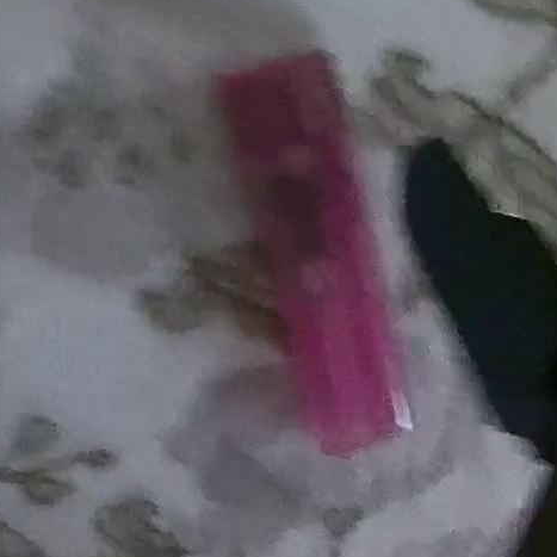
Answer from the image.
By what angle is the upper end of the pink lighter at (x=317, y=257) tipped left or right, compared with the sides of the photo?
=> 13° left
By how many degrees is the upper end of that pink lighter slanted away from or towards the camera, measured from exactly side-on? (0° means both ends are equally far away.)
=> 22° towards the camera
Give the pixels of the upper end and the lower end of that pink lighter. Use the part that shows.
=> (x=268, y=61) and (x=361, y=450)
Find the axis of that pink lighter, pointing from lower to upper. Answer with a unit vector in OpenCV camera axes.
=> x=-0.23, y=-0.90, z=-0.36
